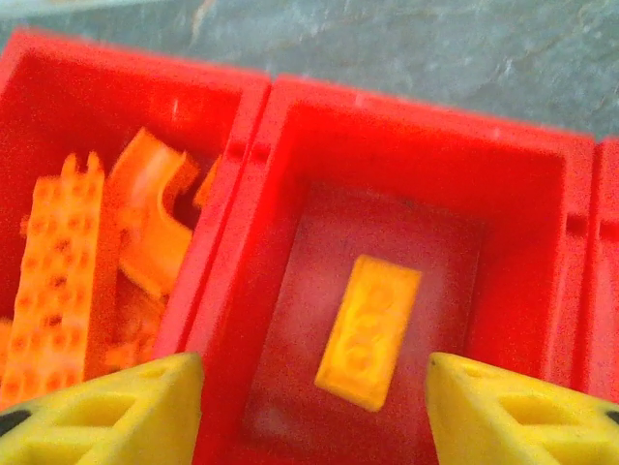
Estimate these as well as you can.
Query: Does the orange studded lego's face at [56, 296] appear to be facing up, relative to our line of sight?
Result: yes
